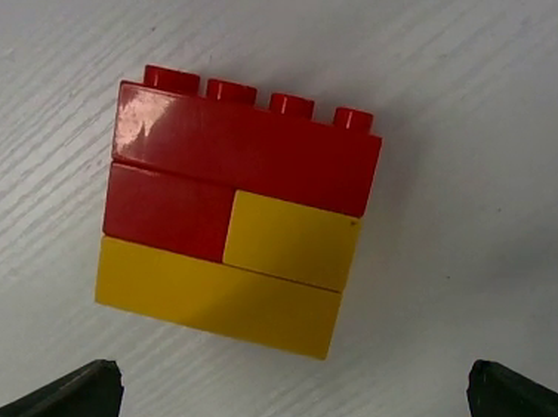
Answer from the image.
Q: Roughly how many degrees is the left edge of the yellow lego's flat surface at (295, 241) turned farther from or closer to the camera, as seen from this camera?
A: 6 degrees farther from the camera
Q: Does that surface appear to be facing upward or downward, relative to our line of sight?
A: Downward
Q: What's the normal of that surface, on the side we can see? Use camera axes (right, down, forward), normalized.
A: [-0.13, 0.14, -0.98]
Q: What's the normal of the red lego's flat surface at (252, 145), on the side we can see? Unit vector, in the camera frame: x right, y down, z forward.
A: [-0.13, 0.13, -0.98]
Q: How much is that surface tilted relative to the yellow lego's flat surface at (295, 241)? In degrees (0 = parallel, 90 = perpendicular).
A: 1 degree
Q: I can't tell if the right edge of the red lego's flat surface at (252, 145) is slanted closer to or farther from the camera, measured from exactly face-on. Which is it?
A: Closer to the camera
